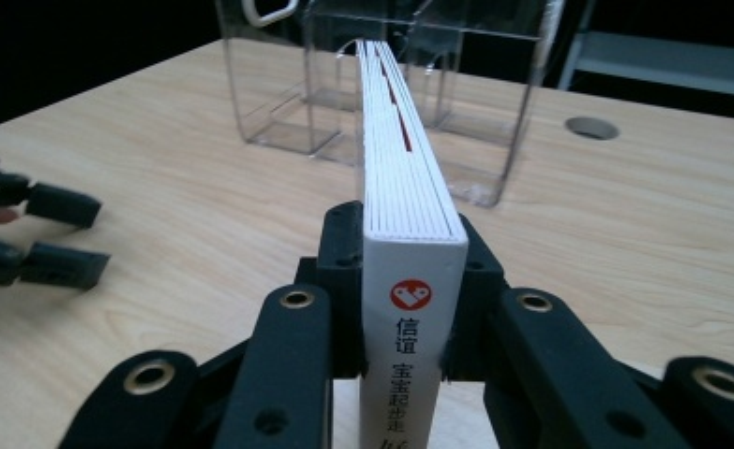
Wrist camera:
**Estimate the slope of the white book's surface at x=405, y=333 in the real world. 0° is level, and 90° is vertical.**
79°

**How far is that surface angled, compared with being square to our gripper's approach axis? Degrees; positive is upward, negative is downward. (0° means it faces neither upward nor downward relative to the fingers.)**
-11

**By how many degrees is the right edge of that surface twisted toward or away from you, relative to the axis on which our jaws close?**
0°

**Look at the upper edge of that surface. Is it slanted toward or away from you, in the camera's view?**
Toward me

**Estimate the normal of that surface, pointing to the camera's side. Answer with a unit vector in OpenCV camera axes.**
(0.02, 0.48, -0.88)

